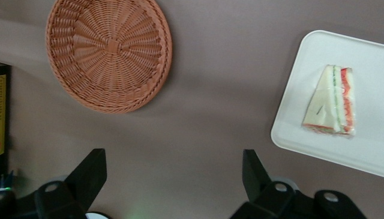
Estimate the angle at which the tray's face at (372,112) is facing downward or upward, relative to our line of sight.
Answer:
20° down.
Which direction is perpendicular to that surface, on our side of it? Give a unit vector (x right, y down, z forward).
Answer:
x=-0.16, y=0.32, z=-0.93
